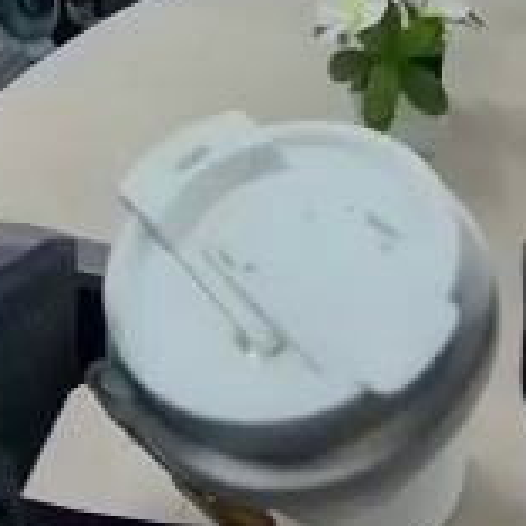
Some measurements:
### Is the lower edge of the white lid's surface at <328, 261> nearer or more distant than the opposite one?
nearer

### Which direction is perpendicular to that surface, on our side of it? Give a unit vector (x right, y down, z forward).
[-0.19, -0.56, -0.81]

